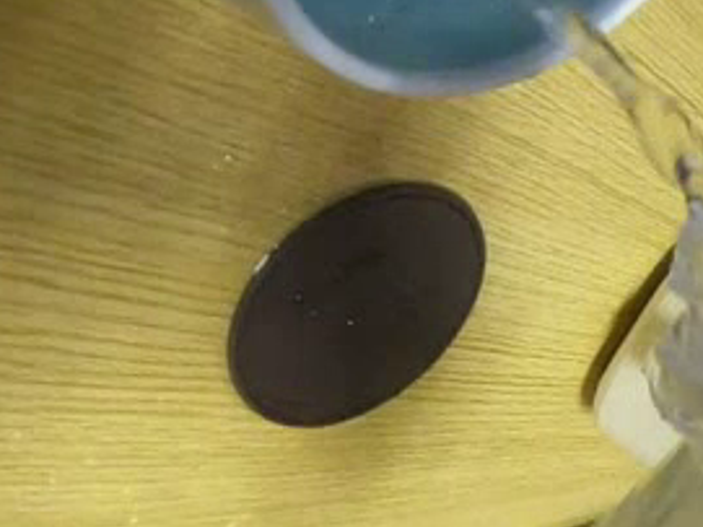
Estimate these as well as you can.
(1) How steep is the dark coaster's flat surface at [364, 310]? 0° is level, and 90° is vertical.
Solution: 3 degrees
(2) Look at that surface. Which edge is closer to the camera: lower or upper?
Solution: the upper edge
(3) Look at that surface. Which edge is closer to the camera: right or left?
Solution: the left edge
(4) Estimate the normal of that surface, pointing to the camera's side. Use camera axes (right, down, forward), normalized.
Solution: x=0.53, y=0.50, z=-0.69
